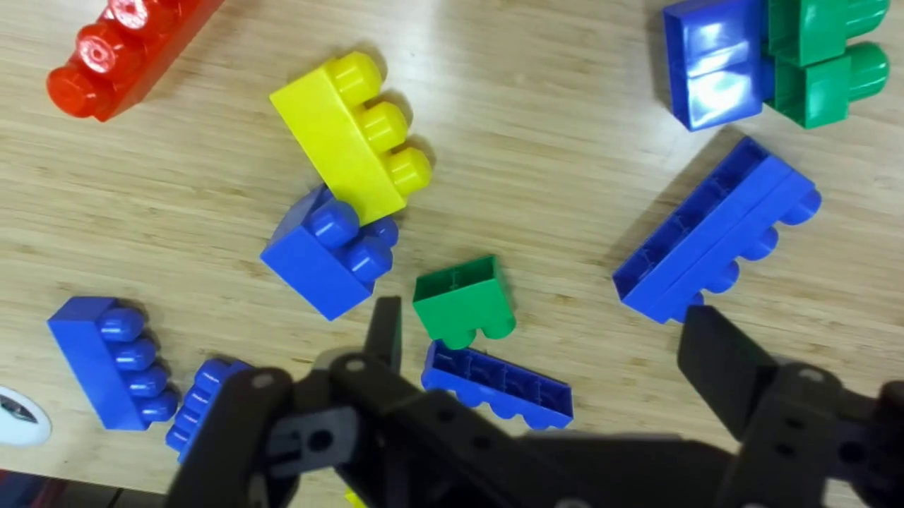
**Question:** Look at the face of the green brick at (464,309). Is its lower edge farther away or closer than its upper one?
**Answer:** Farther away.

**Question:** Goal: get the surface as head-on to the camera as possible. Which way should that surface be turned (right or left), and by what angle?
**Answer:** Turn it 2 deg left.

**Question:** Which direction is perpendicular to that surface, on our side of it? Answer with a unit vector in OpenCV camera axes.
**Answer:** [0.00, 0.64, -0.77]

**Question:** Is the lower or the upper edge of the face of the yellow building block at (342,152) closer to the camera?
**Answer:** Upper.

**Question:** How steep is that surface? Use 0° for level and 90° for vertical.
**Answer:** 2 deg.

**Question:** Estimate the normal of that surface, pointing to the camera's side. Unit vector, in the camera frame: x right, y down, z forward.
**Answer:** [-0.04, 0.53, -0.85]

